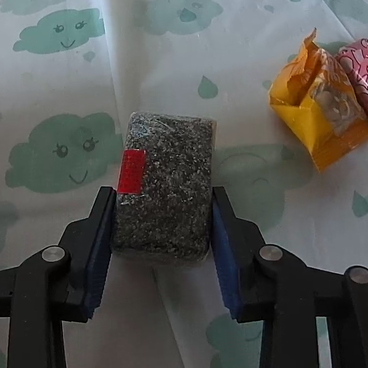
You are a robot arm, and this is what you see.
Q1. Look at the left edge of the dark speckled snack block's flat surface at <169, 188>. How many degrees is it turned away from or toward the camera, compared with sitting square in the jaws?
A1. 0°.

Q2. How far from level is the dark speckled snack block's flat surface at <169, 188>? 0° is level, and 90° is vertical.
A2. 3°.

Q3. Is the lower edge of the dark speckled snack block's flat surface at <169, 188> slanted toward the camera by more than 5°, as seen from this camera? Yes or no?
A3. Yes.

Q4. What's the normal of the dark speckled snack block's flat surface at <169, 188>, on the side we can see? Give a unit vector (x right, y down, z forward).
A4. x=0.08, y=-0.35, z=-0.93

